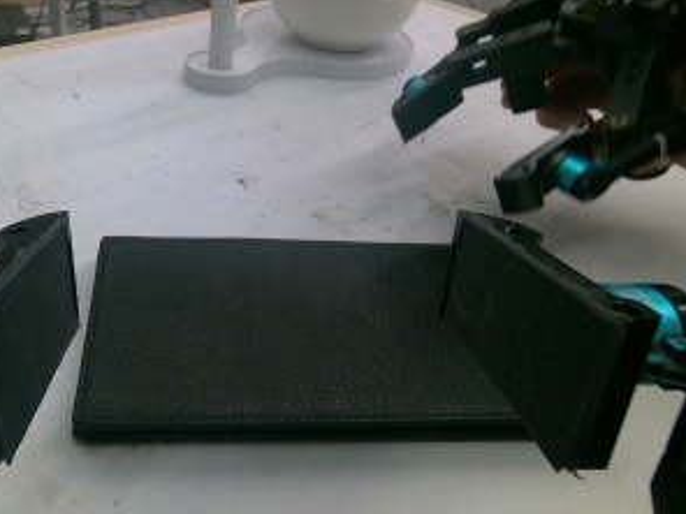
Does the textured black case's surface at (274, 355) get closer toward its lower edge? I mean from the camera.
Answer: Yes.
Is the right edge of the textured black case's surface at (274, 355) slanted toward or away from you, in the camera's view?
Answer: Away.
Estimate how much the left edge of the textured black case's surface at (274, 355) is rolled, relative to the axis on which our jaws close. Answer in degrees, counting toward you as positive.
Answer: 4
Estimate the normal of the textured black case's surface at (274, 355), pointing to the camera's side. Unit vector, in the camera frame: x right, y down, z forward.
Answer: (0.24, -0.72, -0.65)
